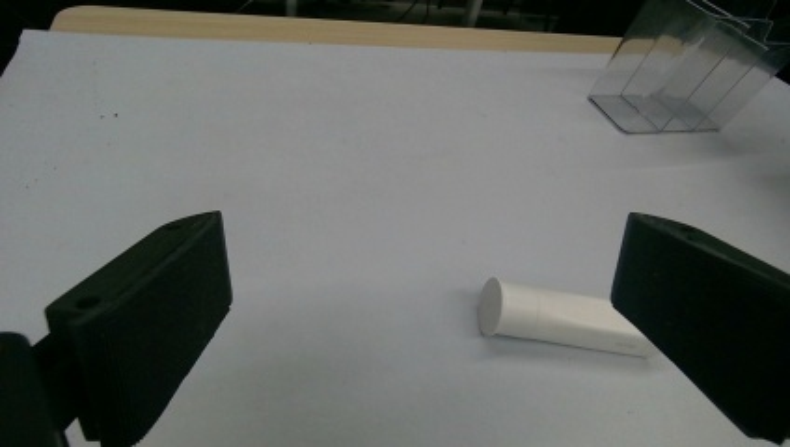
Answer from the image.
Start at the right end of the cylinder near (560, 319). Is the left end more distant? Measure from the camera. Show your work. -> Ends: left (478, 301); right (656, 339)
Axis, right to left (right, down, forward): [-0.96, -0.23, -0.18]
Result: No.
